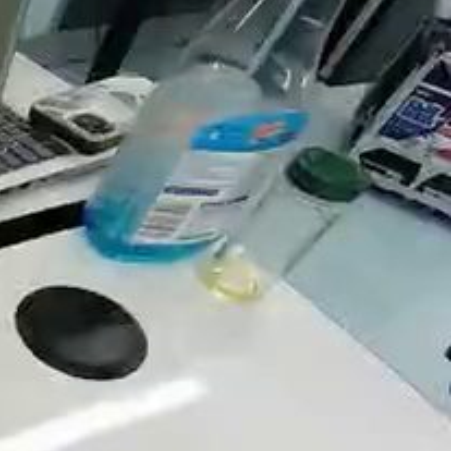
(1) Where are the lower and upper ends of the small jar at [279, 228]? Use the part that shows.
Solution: [217, 292] and [346, 156]
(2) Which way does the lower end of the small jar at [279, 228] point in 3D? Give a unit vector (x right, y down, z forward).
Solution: [-0.46, 0.70, 0.54]
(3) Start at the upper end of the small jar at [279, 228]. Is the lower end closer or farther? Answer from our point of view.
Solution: Farther
